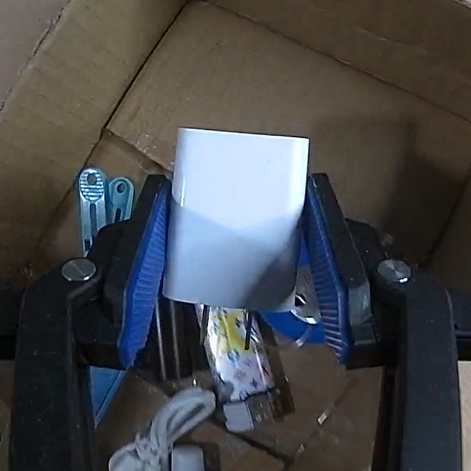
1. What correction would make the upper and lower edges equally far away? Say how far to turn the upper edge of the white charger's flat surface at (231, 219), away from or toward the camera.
Turn it away from the camera by 8 deg.
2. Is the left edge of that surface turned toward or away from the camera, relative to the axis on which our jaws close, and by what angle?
Away by 6 deg.
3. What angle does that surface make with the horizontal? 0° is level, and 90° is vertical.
13 deg.
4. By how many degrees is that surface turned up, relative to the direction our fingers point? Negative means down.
26
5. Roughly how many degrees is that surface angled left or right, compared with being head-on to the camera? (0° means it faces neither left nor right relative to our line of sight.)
Left by 6 deg.
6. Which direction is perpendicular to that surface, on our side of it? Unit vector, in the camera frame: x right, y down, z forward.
x=-0.10, y=0.17, z=-0.98
